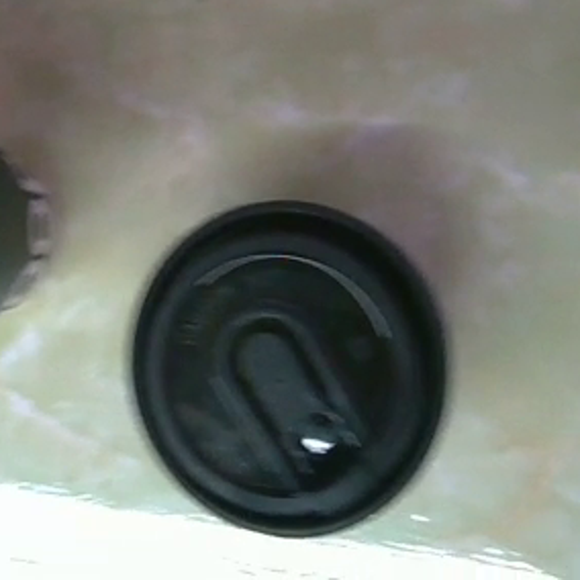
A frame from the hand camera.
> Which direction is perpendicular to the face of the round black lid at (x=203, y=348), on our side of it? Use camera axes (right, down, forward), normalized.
[0.02, 0.01, -1.00]
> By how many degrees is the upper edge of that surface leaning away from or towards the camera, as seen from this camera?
towards the camera by 5°
